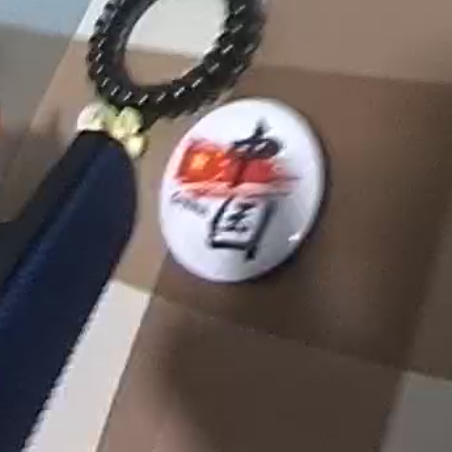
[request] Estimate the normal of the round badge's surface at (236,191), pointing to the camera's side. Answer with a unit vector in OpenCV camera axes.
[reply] (-0.54, -0.29, -0.79)
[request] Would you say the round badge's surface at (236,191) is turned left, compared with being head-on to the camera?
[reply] Yes.
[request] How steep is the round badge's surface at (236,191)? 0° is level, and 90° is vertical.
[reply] 2°.
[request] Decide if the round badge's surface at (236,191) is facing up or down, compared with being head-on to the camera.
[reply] Up.
